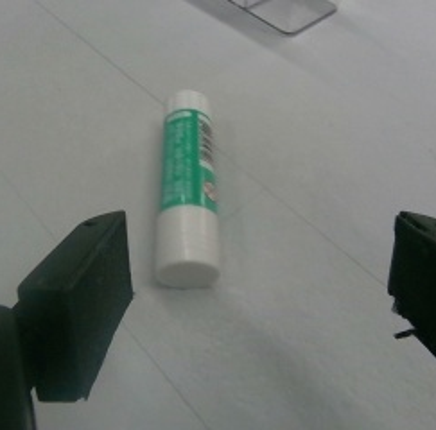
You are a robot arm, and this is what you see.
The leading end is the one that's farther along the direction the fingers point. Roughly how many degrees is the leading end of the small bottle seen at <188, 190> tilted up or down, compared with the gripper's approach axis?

40° up

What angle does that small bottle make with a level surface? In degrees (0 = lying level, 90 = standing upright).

0°

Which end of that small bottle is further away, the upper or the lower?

The upper end

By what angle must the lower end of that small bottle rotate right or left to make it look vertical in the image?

Turn it 1° left

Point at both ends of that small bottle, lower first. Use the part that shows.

<189, 287> and <186, 90>

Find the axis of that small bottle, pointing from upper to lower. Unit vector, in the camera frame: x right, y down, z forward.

x=0.05, y=0.85, z=-0.53

